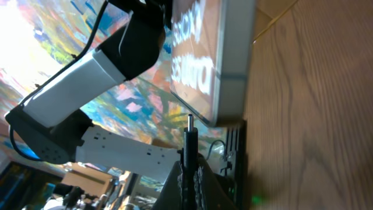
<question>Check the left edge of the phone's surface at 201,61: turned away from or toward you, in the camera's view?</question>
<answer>away</answer>
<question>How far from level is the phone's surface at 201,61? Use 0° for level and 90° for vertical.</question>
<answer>25 degrees</answer>
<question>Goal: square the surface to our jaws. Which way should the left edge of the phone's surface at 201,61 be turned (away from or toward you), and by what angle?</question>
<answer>turn it 77 degrees toward me</answer>
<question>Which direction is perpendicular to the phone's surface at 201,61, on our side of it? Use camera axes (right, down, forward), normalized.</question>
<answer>[-0.97, -0.01, -0.23]</answer>
